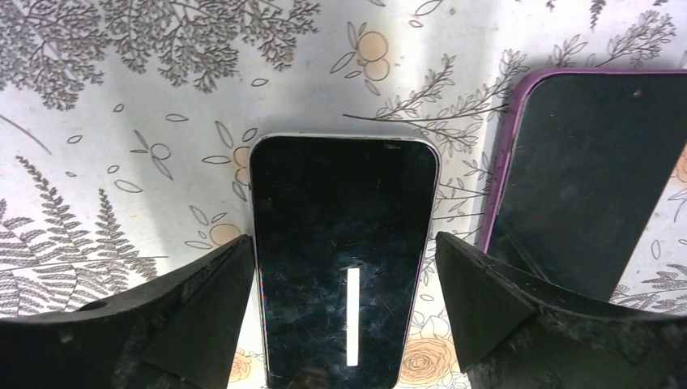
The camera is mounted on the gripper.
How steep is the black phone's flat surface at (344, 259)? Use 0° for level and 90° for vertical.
2°
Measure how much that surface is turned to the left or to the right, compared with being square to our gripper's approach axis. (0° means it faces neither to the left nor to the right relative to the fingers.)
Right by 4°
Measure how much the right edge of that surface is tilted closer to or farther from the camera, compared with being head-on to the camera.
Farther by 3°
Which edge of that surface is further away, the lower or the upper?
Lower
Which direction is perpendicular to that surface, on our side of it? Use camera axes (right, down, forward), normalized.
[0.04, 0.45, -0.89]
